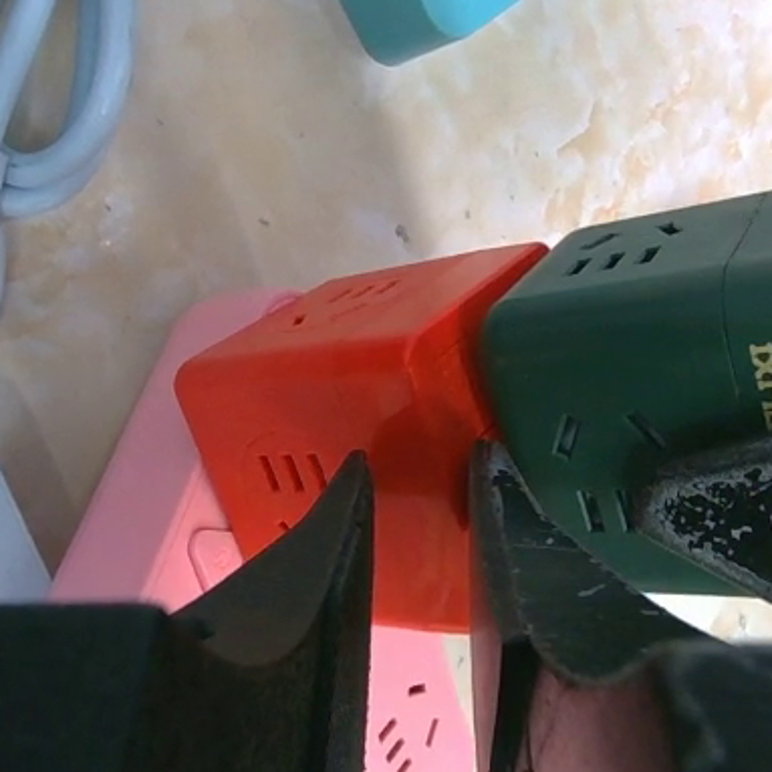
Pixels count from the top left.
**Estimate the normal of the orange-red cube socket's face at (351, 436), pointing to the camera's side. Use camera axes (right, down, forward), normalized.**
x=-0.52, y=0.34, z=-0.79

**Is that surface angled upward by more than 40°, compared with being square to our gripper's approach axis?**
No

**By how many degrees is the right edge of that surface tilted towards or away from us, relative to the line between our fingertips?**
Towards us by 29°

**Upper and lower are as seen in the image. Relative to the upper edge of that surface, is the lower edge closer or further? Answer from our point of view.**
Further

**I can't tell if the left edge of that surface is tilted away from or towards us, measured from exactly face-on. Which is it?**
Away from us

